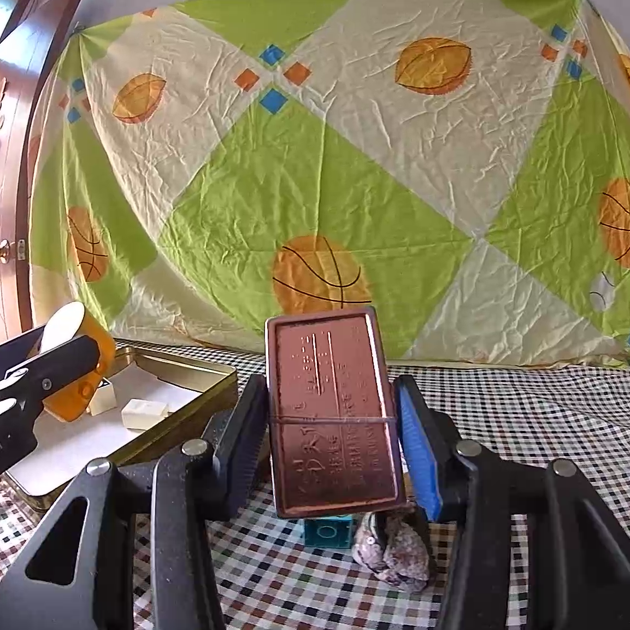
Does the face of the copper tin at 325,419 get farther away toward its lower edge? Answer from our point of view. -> no
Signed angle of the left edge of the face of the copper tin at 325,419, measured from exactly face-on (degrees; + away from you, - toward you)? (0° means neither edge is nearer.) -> 3
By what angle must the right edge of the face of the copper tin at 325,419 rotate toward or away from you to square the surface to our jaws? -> turn it 3 degrees away from me
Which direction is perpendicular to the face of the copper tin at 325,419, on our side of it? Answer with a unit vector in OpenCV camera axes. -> (-0.08, -0.46, -0.88)
